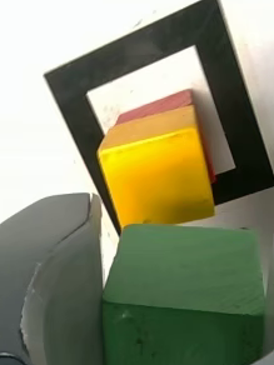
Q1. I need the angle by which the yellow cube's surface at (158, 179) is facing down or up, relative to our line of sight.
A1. 20° down

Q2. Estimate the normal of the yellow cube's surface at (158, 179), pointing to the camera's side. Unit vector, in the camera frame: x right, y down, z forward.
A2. [-0.09, 0.35, -0.93]

